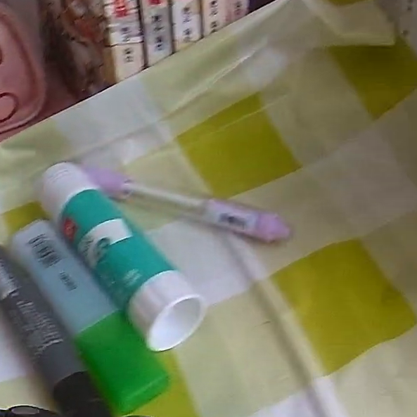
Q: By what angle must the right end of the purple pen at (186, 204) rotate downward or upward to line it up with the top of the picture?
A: turn it upward by 16 degrees
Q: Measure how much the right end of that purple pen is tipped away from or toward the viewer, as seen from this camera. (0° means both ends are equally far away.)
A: toward the viewer by 26 degrees
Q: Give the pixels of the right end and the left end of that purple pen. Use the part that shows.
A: (290, 236) and (79, 175)
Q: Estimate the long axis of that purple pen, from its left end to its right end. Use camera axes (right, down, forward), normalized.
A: x=0.89, y=0.23, z=-0.39
